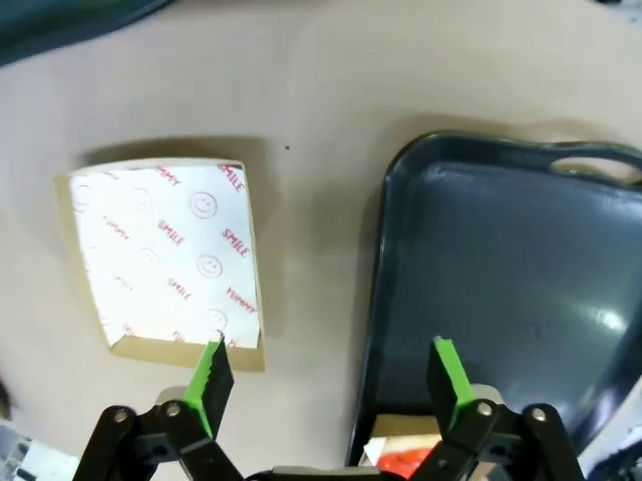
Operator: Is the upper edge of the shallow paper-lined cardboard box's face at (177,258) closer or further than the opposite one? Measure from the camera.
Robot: Closer
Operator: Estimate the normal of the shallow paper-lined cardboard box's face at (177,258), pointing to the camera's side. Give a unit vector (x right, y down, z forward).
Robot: (-0.05, 0.44, -0.90)
